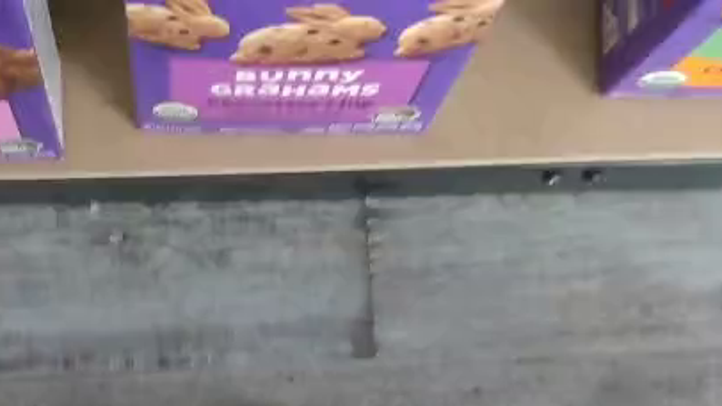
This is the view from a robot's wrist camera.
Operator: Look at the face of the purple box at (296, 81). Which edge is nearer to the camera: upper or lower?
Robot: Upper.
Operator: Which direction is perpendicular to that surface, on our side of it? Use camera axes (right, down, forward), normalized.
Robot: [0.03, 0.96, -0.28]
